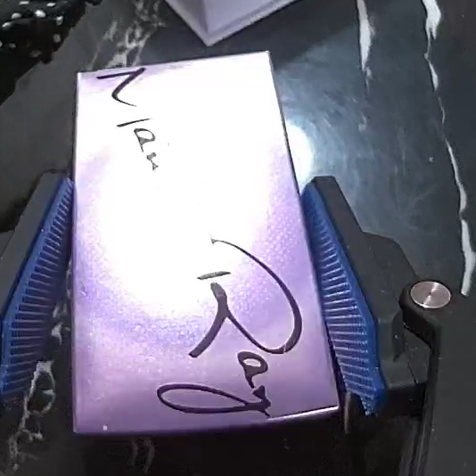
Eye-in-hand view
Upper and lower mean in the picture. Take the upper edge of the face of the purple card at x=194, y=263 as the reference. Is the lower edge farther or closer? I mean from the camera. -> Closer
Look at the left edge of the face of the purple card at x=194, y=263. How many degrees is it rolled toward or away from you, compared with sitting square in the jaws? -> 4 degrees away
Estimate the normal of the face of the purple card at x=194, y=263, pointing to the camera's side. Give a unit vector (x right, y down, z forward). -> (0.00, -0.36, -0.93)
